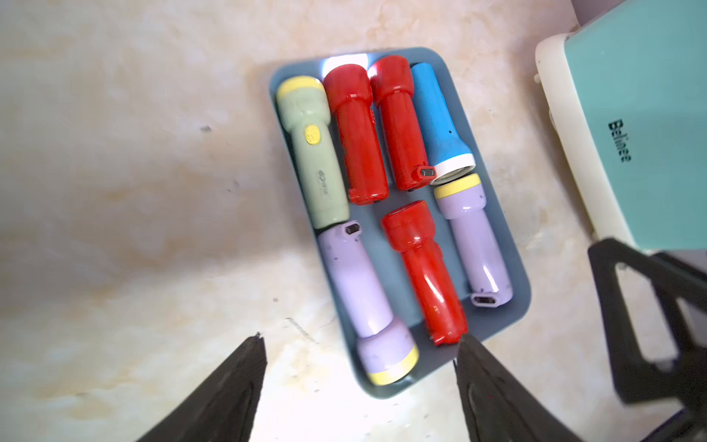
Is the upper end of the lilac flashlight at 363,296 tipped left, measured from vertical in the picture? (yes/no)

yes

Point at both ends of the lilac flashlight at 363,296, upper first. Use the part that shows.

333,227 and 398,379

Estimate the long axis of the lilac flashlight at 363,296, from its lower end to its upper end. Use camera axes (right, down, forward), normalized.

(-0.42, -0.90, 0.09)

